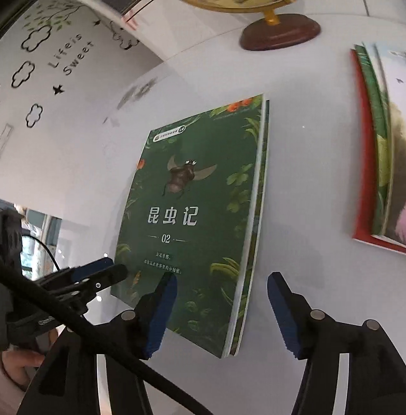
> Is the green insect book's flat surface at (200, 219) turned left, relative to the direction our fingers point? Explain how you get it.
Normal (right, down, forward): (-0.59, -0.31, -0.74)
Fingers: (0.08, -0.16, 0.98)
Result: Yes
